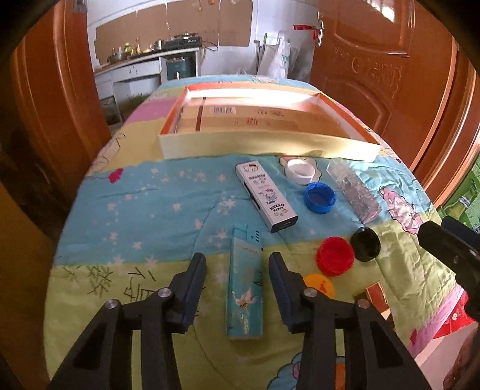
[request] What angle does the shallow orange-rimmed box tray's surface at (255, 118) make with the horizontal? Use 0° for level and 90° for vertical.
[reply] 2 deg
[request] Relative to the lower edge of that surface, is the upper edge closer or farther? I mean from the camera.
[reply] Farther
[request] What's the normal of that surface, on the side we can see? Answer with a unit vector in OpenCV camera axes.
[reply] x=0.06, y=-0.68, z=-0.73
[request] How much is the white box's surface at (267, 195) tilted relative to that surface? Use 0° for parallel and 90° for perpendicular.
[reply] 1 deg
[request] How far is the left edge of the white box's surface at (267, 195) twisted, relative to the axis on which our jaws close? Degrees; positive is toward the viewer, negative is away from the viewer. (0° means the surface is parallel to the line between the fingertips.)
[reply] 1
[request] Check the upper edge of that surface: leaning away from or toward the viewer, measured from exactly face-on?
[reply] Away
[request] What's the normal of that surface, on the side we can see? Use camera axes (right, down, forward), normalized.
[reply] x=0.04, y=-0.67, z=-0.74
